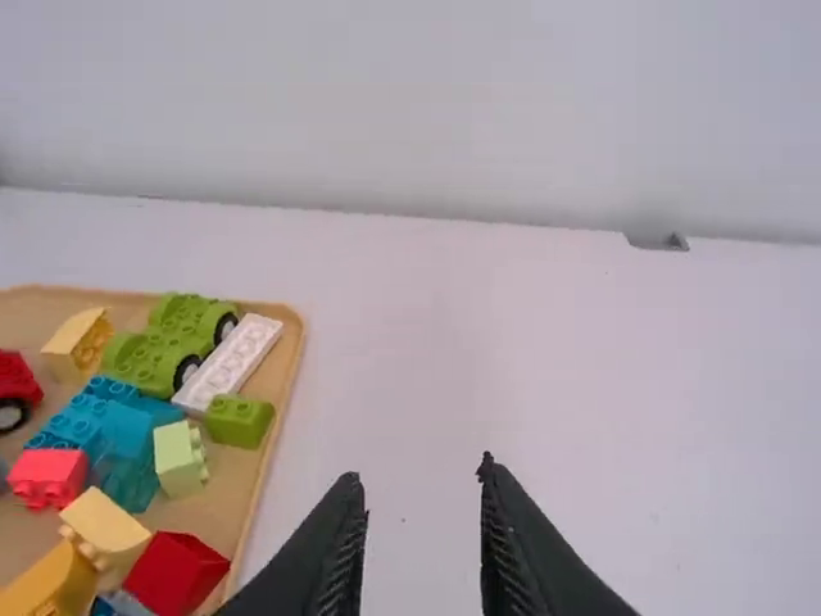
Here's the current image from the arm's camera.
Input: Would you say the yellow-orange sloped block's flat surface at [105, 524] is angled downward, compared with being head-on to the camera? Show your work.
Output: Normal (right, down, forward): (0.08, -0.73, -0.68)
Result: nope
